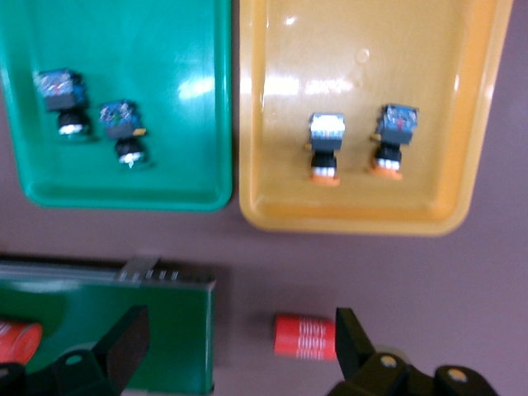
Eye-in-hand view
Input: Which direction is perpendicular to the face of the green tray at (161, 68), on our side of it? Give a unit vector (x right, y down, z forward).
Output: x=-0.04, y=0.25, z=-0.97
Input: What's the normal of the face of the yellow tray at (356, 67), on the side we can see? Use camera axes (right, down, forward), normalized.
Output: x=-0.03, y=0.26, z=-0.96
